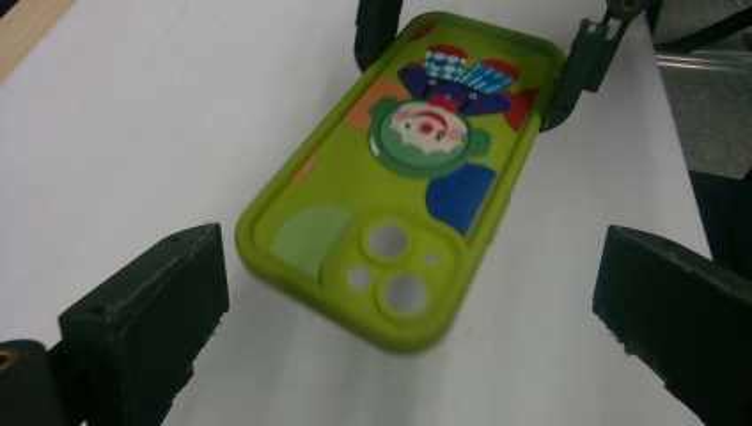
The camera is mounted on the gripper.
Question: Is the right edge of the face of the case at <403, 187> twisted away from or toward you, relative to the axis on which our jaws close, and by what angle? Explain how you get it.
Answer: Normal (right, down, forward): [-0.03, -0.53, -0.85]
Line between the fingertips: [1.00, 0.00, 0.00]
Result: 1° toward me.

